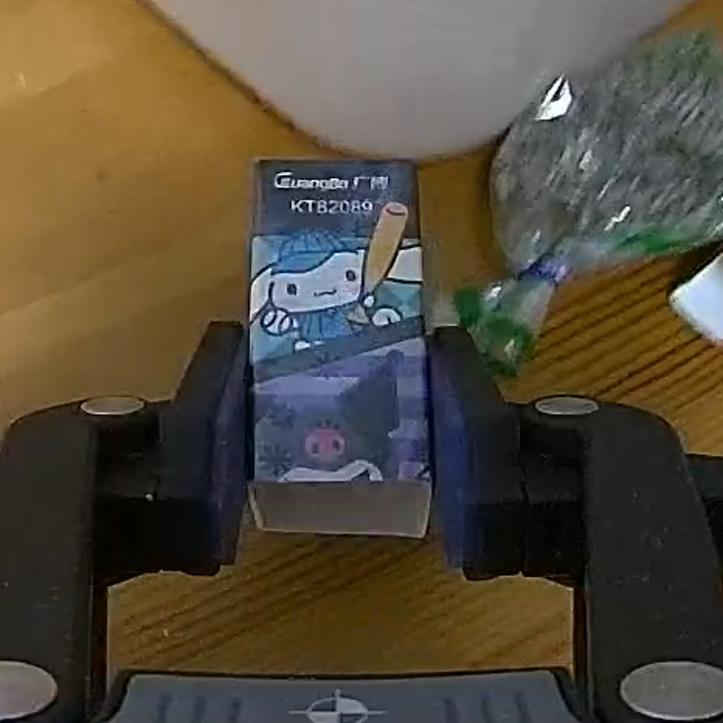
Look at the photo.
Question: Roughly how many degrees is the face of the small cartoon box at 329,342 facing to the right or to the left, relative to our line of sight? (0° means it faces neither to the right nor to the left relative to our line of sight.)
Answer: left by 1 degree

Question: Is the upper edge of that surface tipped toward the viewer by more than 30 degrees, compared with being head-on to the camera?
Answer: no

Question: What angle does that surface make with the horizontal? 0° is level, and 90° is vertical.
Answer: 10 degrees

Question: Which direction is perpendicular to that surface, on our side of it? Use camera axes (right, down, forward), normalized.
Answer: [0.01, -0.28, -0.96]

